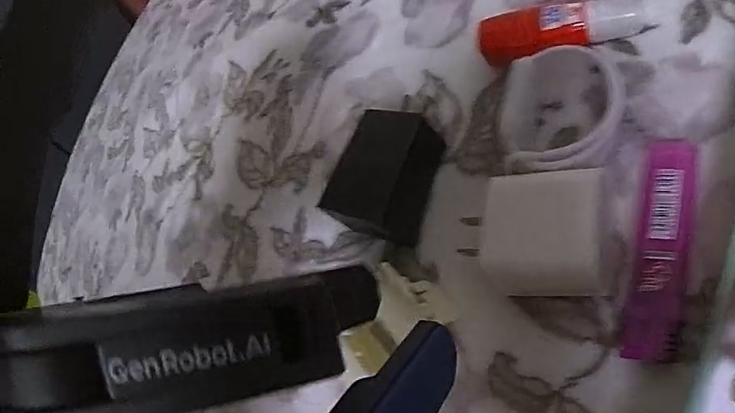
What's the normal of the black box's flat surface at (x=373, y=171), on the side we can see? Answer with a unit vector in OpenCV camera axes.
x=-0.56, y=-0.43, z=-0.71
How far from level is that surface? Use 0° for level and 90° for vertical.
5°
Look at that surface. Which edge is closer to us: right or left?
right
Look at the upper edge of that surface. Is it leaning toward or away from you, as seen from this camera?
away
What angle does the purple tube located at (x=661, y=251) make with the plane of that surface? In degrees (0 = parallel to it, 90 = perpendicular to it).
4°
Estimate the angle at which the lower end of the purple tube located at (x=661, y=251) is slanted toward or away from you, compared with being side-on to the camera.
16° toward
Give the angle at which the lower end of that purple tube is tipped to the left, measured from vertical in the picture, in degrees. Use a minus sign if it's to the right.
8
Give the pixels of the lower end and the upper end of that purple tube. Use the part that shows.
(x=645, y=362) and (x=676, y=139)
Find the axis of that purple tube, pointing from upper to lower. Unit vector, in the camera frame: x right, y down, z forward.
x=-0.31, y=0.93, z=-0.20
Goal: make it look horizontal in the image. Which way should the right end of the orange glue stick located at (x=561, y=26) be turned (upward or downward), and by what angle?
turn it 10° down
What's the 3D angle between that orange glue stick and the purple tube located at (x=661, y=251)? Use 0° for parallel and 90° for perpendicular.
73°
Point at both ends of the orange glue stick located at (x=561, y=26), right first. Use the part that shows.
(x=647, y=12) and (x=476, y=43)
